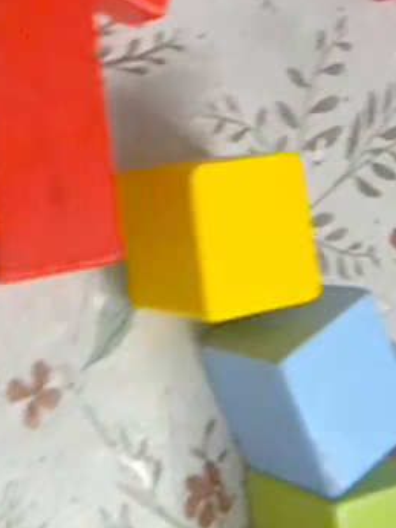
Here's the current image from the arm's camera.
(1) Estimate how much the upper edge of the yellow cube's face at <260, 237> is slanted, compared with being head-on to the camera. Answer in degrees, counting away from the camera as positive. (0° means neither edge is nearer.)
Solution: -6
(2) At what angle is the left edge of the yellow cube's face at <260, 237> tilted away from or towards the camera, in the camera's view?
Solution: Towards the camera by 36°
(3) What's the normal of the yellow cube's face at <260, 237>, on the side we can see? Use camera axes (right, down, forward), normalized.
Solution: [0.53, 0.10, -0.84]
